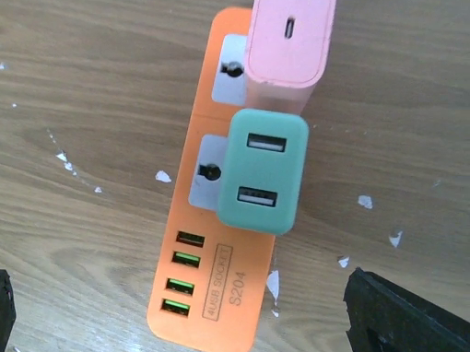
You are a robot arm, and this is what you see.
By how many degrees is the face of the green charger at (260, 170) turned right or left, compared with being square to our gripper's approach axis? Left by 11°.
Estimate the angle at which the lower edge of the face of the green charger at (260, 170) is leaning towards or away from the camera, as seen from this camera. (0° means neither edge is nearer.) Towards by 8°.
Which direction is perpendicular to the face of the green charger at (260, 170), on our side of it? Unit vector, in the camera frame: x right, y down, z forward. (-0.01, -0.12, -0.99)
